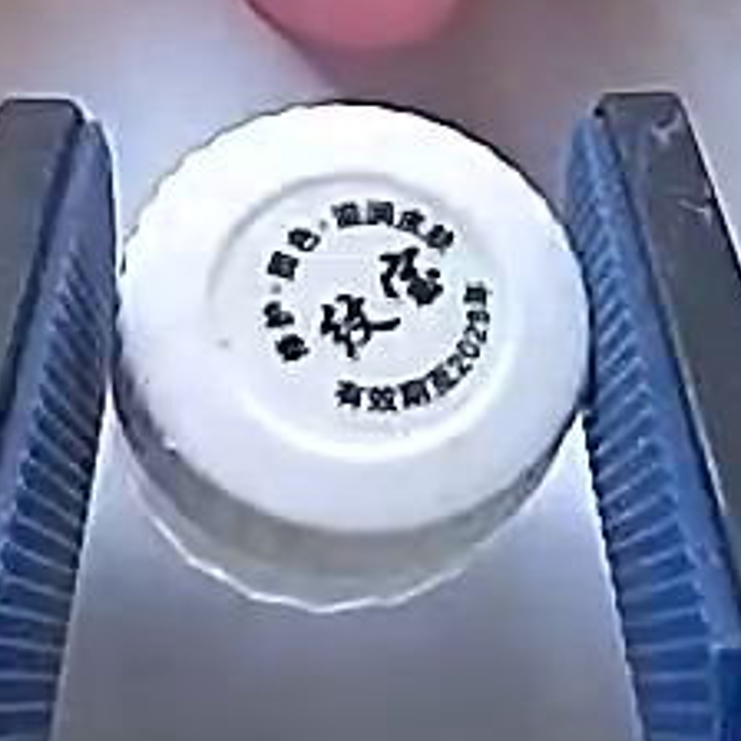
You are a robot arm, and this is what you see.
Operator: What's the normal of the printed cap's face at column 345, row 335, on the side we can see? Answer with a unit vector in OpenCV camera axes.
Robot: x=0.10, y=-0.29, z=-0.95
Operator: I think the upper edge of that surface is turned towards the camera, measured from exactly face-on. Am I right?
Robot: No.
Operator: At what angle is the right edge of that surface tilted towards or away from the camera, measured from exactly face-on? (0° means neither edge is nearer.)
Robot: Away by 5°.
